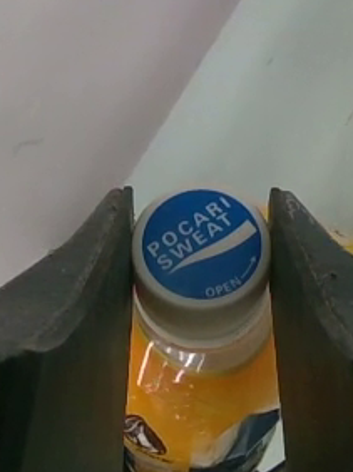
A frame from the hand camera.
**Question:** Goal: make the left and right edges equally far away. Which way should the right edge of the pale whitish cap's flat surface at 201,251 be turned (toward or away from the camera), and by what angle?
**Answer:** Turn it away from the camera by 1 deg.

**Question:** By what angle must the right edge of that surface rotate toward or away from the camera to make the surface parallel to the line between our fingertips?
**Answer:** 0 deg.

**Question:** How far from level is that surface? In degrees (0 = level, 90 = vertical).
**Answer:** 39 deg.

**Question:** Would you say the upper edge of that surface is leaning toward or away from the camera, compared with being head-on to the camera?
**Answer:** Away.

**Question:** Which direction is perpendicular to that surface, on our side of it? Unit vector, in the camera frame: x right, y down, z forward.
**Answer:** (-0.05, -0.35, -0.94)

